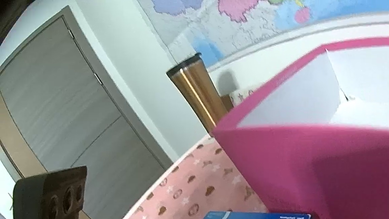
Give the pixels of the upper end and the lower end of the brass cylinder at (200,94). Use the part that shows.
(181,61) and (220,127)
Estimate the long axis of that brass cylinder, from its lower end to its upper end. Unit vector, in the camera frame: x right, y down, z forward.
[-0.51, -0.83, -0.23]
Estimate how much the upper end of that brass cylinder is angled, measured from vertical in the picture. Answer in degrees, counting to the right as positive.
-30
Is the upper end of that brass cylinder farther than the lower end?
No.
